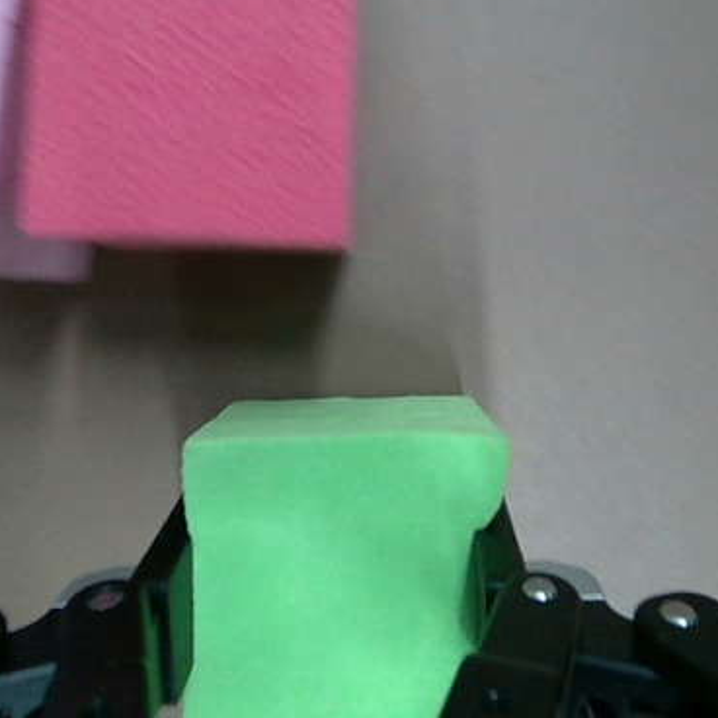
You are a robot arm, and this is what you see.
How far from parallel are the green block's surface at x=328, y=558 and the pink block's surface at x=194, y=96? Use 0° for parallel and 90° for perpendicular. 5°.
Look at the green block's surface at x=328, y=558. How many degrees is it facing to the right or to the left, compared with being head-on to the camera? To the left by 4°.
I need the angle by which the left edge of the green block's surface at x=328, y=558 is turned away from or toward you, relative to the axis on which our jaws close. Toward me by 1°.
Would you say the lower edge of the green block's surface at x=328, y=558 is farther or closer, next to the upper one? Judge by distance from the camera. Farther.
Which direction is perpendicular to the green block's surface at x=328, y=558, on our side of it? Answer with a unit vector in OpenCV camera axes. [-0.02, 0.16, -0.99]
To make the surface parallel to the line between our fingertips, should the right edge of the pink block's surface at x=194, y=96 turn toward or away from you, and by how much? Turn it toward me by 3°.
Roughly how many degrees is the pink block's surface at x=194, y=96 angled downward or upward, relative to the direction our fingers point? Upward by 10°.
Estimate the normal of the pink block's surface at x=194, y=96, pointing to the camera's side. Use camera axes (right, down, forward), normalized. [0.02, 0.09, -1.00]
